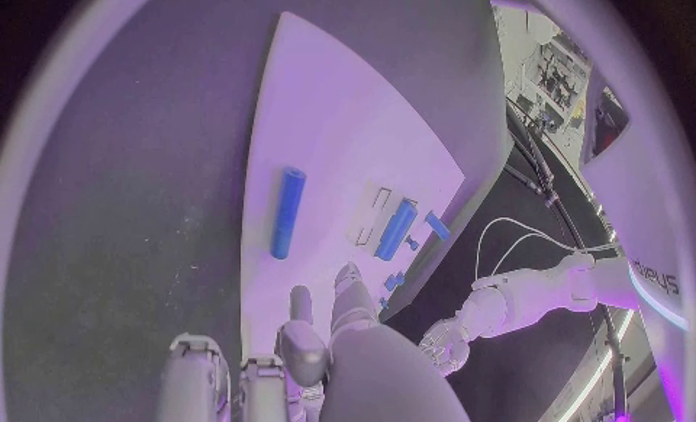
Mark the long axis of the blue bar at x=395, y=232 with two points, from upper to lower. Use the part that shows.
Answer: x=410, y=203 and x=380, y=259
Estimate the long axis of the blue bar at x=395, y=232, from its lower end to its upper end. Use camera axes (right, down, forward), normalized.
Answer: [0.40, -0.84, -0.36]
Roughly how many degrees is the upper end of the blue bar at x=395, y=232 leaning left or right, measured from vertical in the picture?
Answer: Right by 28 degrees
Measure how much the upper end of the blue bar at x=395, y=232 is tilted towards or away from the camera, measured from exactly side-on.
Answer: Towards by 19 degrees
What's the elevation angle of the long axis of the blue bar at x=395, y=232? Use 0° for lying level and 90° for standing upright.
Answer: 1 degree
